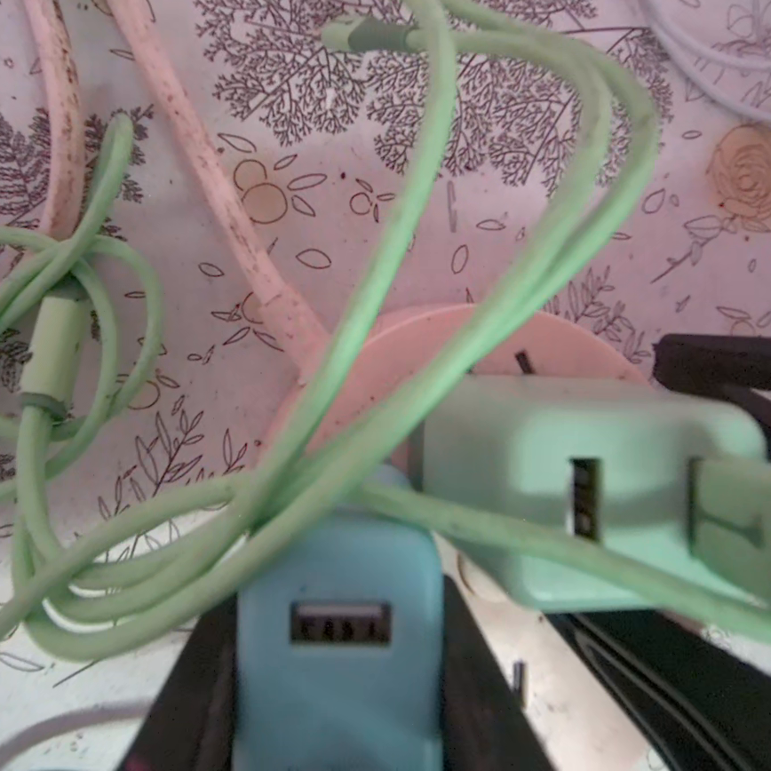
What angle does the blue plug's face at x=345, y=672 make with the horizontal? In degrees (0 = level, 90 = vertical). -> 11°
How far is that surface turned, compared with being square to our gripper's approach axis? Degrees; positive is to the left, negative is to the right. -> 0
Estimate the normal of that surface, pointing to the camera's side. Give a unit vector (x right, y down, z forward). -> (0.08, 0.04, -1.00)
